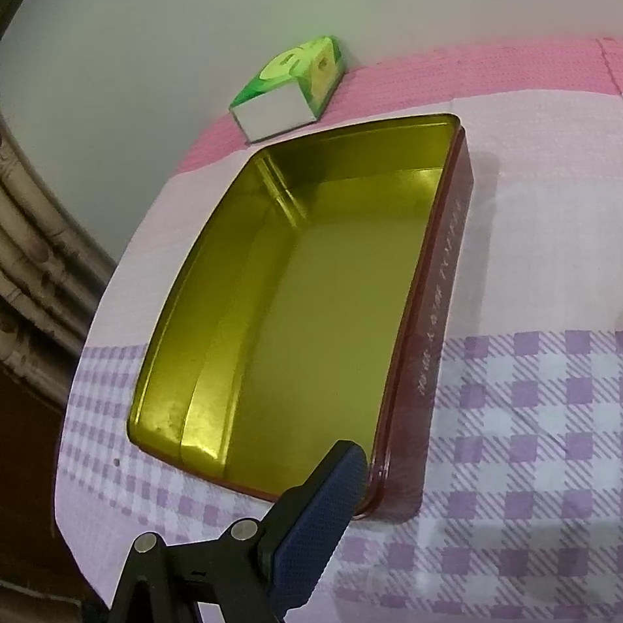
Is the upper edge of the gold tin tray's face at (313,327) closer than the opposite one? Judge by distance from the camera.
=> no
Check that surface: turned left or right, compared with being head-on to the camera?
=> left
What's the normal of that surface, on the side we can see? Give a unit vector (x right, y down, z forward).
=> [-0.47, -0.50, -0.72]
